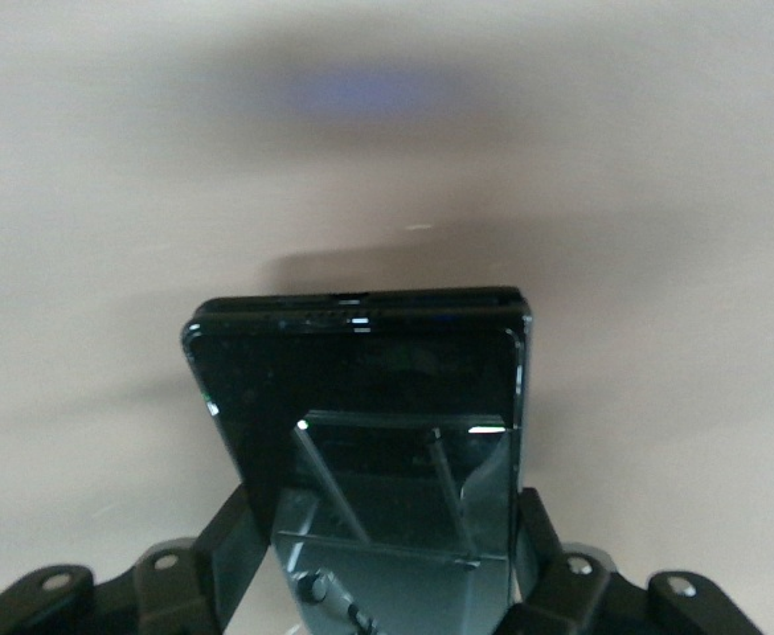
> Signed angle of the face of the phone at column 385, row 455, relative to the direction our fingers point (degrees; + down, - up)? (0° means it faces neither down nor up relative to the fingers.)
22
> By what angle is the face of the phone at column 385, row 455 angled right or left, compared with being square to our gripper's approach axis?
left by 5°
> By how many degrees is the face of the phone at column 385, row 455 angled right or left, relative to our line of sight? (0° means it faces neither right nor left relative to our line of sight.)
left by 10°
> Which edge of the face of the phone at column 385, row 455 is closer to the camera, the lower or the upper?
upper
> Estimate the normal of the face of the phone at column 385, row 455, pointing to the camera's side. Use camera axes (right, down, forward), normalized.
(-0.13, 0.48, -0.87)
